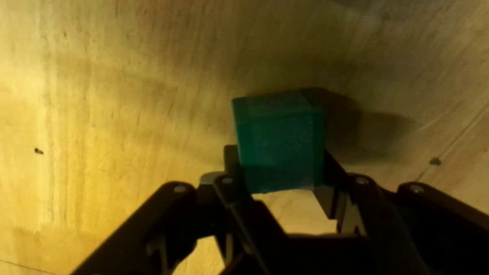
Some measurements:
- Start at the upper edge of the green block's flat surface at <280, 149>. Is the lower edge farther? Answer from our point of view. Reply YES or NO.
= YES
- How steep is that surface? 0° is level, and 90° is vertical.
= 12°.
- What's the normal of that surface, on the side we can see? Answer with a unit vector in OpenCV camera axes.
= (0.02, 0.32, -0.95)
